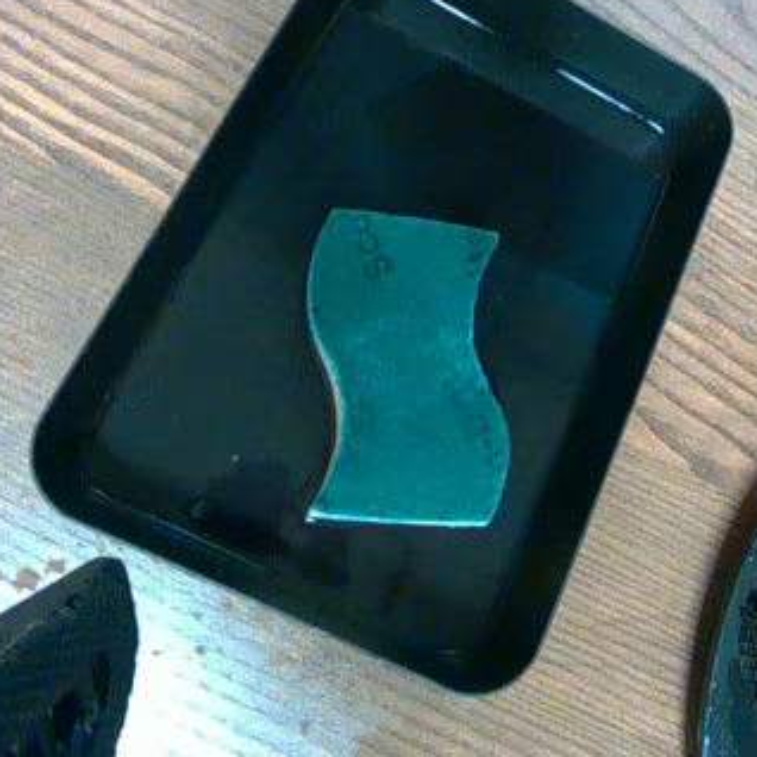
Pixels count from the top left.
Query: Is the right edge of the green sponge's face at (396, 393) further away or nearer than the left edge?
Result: Further away.
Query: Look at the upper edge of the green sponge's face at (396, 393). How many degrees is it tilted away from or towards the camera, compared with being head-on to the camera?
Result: 4 degrees away.
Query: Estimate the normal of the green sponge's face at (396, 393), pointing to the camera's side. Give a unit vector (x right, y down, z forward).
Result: [0.14, -0.09, -0.99]
